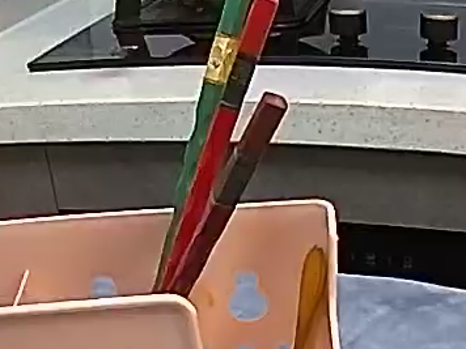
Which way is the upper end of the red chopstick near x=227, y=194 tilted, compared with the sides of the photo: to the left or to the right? right
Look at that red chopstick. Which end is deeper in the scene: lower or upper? lower
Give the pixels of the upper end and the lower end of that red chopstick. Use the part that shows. x=279, y=95 and x=176, y=295
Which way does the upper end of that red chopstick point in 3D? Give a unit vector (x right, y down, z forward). (0.37, -0.75, -0.55)
